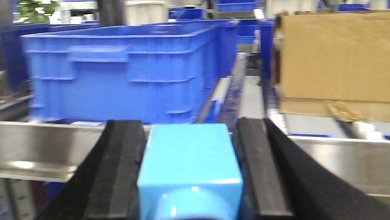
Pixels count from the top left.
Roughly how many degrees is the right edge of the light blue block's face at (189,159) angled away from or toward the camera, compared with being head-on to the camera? away from the camera by 2 degrees
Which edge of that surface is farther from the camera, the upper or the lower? the upper edge
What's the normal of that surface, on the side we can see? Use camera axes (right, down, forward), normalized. [0.03, -0.88, -0.47]
